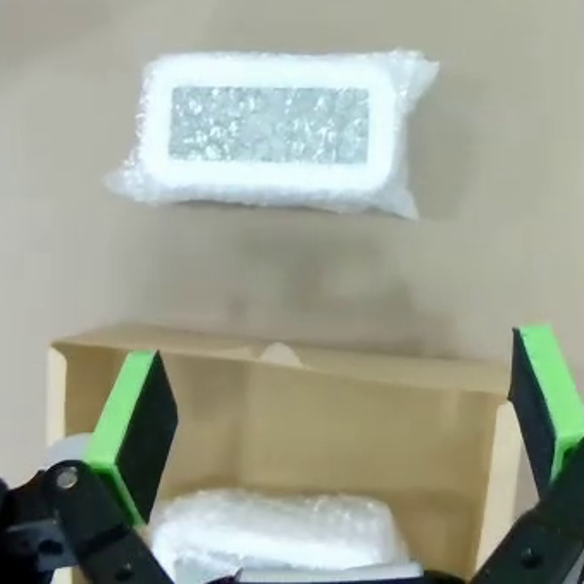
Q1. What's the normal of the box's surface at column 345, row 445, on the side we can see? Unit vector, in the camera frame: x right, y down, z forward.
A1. [-0.13, 0.04, -0.99]

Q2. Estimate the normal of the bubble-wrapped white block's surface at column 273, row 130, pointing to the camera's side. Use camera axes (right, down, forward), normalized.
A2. [-0.11, 0.06, -0.99]

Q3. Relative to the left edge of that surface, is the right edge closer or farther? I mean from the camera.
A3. Closer.

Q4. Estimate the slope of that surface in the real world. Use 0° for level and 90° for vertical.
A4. 2 degrees.

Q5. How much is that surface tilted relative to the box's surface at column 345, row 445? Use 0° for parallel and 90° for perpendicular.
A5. 2 degrees.

